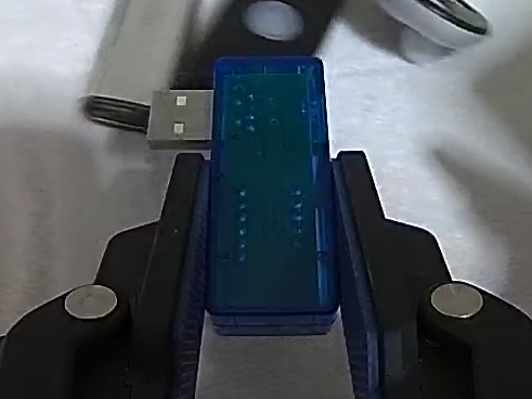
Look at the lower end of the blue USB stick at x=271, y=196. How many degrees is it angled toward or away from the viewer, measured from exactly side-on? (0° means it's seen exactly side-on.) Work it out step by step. Ends: lower x=270, y=334; upper x=272, y=57
Axis, upper to lower (right, down, forward): x=-0.01, y=0.95, z=-0.32
Result: Toward the viewer by 20°.
